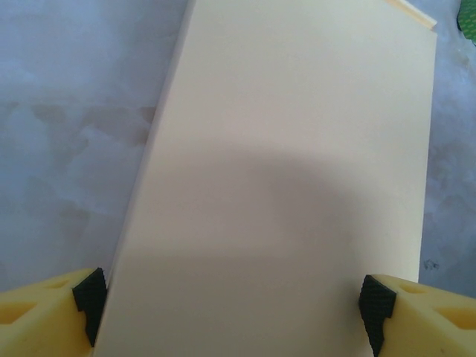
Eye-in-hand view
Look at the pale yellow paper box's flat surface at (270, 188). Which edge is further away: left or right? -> Right
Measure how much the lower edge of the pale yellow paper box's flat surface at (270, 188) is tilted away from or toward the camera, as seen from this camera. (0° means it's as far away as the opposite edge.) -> 7 degrees toward
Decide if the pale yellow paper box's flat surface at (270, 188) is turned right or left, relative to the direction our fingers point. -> Right
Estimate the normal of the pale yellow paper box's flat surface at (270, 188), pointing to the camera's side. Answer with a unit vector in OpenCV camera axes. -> x=0.31, y=-0.14, z=-0.94
